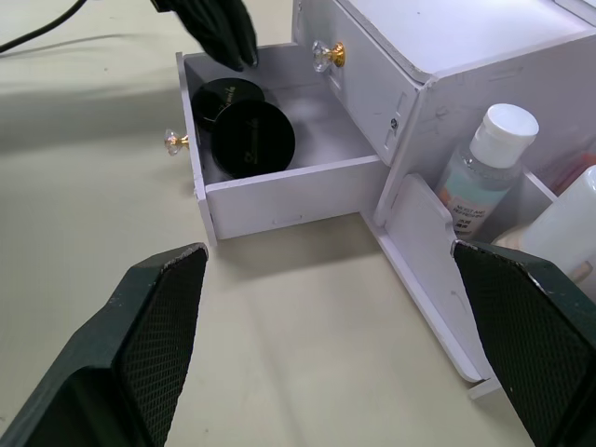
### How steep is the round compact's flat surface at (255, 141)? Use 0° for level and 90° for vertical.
43 degrees

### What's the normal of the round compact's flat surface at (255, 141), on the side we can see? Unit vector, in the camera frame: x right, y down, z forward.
[0.10, 0.10, -0.99]

